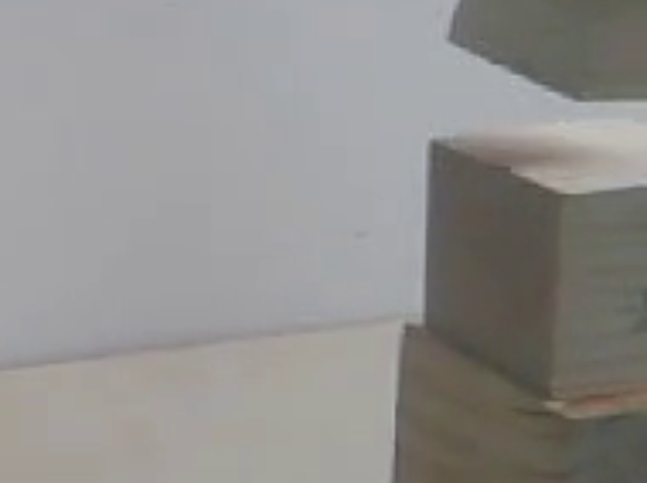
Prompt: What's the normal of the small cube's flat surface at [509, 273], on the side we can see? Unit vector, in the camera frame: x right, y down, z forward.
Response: (-0.87, 0.13, -0.48)

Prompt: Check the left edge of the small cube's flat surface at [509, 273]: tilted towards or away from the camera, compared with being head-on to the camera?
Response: Away

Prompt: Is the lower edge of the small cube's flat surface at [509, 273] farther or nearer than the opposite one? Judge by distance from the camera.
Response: Farther

